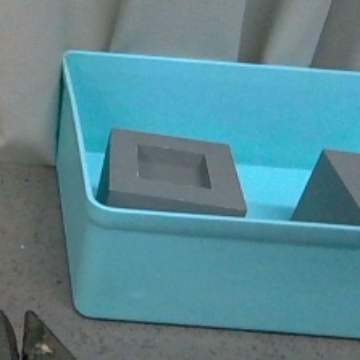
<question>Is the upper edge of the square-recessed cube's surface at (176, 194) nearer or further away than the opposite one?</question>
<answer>Further away.</answer>
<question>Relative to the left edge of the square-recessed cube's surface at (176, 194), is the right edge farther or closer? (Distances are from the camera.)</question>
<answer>Farther.</answer>
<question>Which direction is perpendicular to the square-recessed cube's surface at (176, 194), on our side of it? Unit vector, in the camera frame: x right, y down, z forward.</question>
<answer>[0.23, -0.83, -0.50]</answer>
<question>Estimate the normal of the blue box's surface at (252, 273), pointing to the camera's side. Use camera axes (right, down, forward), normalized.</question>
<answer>[0.17, 0.63, -0.76]</answer>
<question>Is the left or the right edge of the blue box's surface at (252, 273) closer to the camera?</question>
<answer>The left edge.</answer>
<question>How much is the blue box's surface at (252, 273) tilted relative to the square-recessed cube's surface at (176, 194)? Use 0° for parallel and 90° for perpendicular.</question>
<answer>84°.</answer>
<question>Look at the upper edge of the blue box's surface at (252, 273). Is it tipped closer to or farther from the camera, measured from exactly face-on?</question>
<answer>Closer to the camera.</answer>
